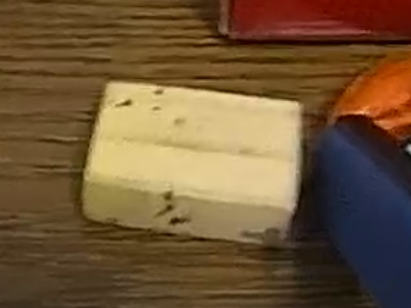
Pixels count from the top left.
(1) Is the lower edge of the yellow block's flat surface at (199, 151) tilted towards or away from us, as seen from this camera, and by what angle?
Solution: Towards us by 37°.
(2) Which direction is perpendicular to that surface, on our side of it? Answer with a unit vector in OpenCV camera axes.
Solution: (0.05, -0.60, -0.79)
